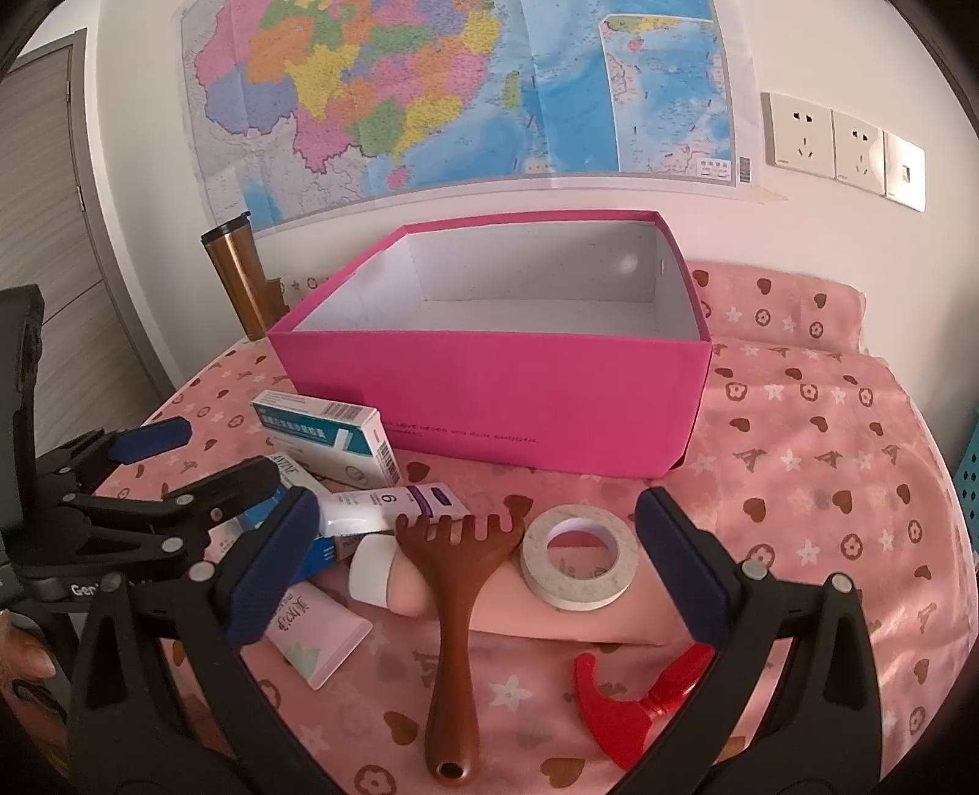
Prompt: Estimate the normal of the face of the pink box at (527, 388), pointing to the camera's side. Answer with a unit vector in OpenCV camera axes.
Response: (-0.29, 0.66, -0.69)

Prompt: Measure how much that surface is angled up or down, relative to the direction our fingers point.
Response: 27° down

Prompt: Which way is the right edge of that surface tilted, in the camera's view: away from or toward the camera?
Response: toward

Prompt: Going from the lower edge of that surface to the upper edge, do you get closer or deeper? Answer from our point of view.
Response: closer

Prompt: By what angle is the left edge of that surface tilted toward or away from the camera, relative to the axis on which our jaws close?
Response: 18° away

